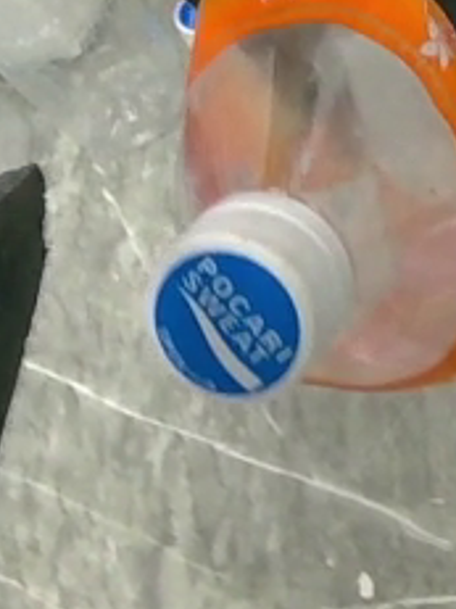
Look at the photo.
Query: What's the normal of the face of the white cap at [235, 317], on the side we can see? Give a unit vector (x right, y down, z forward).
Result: x=-0.38, y=0.35, z=-0.86
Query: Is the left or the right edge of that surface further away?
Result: Left
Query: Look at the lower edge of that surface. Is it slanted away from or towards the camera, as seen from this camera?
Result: Away
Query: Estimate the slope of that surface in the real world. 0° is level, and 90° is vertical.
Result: 42 deg
